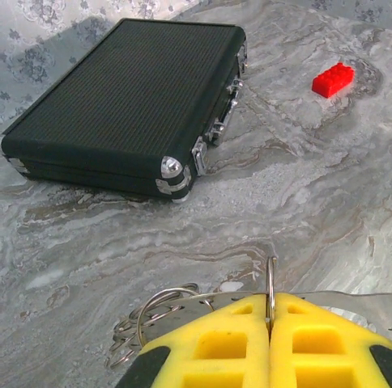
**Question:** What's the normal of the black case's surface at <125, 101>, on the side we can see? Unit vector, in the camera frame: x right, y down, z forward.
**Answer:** x=-0.18, y=-0.61, z=-0.77

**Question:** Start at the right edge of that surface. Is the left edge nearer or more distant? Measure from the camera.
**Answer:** More distant.

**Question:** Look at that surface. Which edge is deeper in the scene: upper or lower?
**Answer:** The upper edge.

